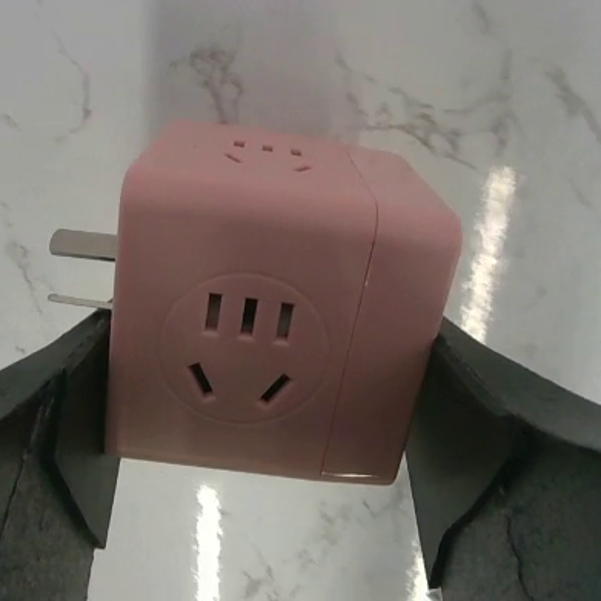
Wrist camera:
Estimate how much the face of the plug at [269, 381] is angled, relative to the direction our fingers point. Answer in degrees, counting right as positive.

2

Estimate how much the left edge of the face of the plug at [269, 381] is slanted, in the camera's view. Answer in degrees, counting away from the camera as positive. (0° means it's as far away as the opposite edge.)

-2

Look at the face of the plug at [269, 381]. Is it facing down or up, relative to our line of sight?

down

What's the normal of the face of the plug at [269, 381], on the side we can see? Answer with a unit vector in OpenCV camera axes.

[0.07, 0.40, -0.91]

